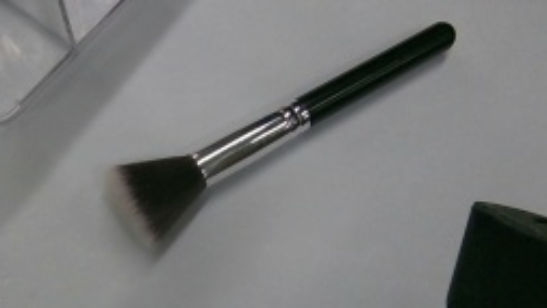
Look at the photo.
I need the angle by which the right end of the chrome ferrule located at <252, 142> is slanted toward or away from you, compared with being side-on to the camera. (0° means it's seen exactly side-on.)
26 degrees away
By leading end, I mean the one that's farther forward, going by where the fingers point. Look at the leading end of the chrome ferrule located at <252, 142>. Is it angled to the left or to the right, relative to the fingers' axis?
right
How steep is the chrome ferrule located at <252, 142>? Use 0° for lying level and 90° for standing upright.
3 degrees
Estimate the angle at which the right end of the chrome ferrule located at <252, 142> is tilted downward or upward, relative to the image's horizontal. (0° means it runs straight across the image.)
28 degrees up
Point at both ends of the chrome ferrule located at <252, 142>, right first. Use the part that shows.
<307, 112> and <199, 170>
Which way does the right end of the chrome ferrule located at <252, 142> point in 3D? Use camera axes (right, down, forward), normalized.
(0.78, -0.42, 0.45)
